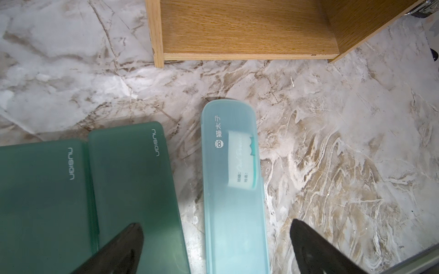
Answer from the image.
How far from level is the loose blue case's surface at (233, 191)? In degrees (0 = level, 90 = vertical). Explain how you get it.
Normal (right, down, forward): [0.30, -0.19, -0.94]
Up: [0.29, -0.19, -0.94]
Result: 0°
